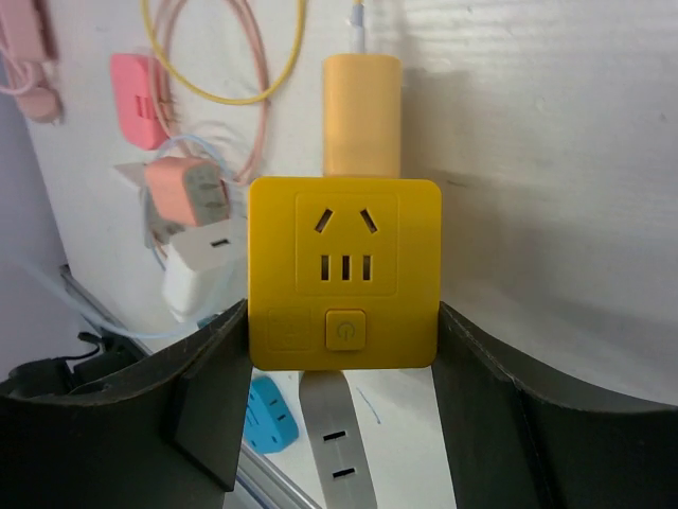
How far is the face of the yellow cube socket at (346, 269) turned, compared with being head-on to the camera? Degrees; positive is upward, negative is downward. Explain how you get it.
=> Normal (right, down, forward): (0.05, 0.00, -1.00)
Result: -2
